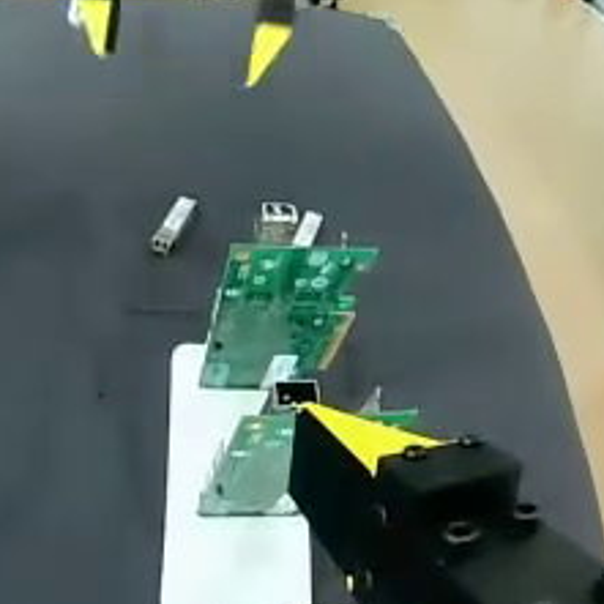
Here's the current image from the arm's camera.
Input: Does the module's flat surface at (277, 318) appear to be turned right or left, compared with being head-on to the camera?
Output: Right
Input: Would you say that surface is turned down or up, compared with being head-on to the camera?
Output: Down
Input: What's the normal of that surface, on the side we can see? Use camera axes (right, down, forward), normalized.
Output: [0.15, 0.79, -0.59]
